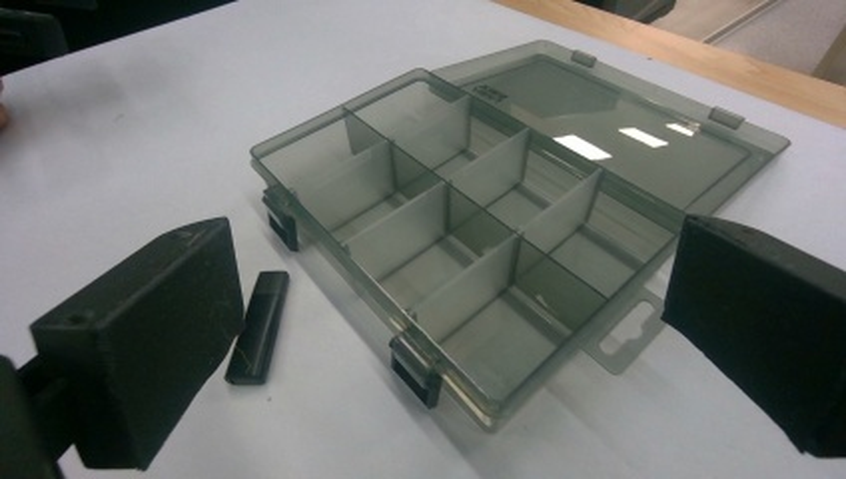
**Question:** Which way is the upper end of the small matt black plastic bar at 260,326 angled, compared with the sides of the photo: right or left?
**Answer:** Right.

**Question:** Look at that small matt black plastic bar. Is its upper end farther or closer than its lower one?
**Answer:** Farther.

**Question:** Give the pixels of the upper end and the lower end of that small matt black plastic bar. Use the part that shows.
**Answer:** 276,270 and 244,385

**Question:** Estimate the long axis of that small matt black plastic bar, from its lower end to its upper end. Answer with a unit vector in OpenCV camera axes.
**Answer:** [0.00, -0.76, 0.65]

